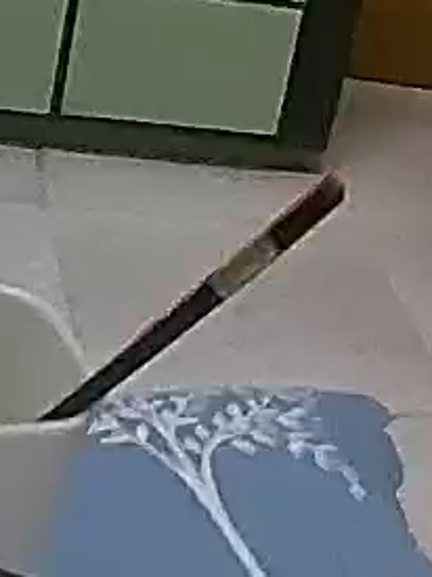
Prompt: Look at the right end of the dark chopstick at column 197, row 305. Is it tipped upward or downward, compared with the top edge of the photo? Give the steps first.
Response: Ends: right column 343, row 181; left column 46, row 425
Result: Upward

